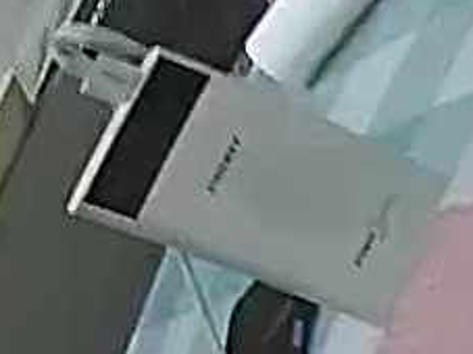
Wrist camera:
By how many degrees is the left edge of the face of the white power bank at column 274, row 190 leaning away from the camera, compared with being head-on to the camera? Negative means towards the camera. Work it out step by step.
Normal (right, down, forward): [0.26, -0.02, -0.96]
Result: -17
